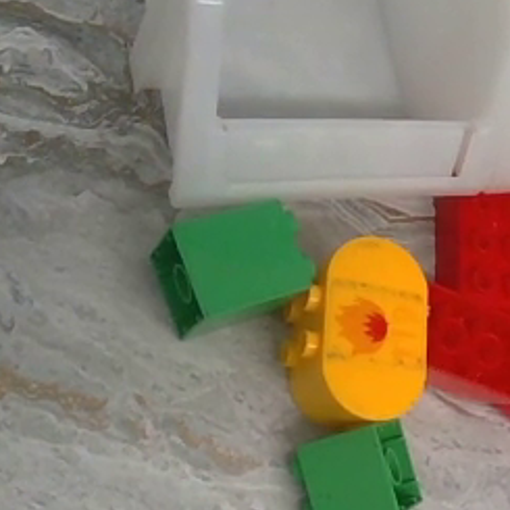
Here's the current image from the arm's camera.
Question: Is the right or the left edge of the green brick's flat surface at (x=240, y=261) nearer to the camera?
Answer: left

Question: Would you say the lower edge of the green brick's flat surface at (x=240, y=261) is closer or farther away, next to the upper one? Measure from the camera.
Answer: closer

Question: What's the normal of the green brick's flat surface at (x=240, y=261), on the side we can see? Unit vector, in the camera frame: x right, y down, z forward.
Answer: x=0.32, y=-0.28, z=-0.91

